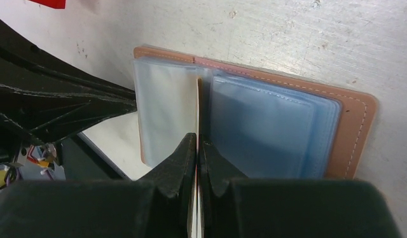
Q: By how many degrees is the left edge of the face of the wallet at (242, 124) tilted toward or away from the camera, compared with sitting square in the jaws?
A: 40° away
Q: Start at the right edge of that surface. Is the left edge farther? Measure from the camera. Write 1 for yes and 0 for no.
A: 1
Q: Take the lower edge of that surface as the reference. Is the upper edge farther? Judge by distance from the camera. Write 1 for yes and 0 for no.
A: 0
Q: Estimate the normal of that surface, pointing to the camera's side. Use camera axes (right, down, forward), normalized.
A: (-0.63, 0.32, -0.71)
